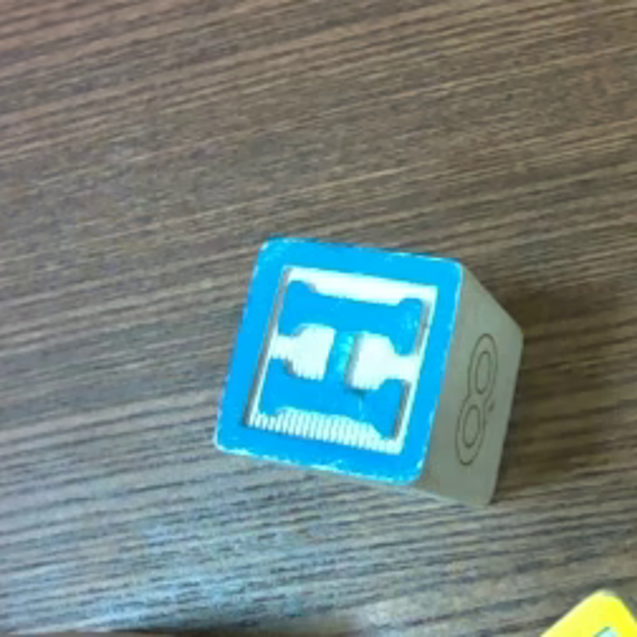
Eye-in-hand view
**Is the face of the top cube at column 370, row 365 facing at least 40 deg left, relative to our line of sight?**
No.

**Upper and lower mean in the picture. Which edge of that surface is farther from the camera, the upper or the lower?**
Upper.

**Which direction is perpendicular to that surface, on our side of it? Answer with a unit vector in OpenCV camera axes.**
x=-0.48, y=-0.28, z=-0.83

